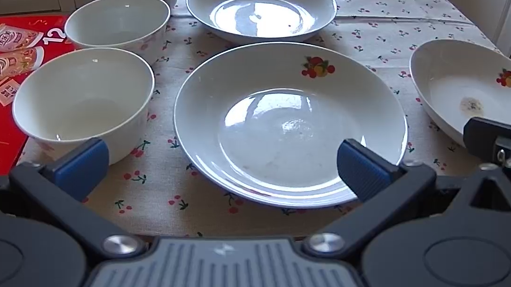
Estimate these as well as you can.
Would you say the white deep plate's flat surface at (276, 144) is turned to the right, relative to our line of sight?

yes

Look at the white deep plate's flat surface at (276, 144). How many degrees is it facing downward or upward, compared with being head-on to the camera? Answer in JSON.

{"direction": "up", "degrees": 42}

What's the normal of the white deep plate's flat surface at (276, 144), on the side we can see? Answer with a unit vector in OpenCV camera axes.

[0.08, -0.67, -0.74]

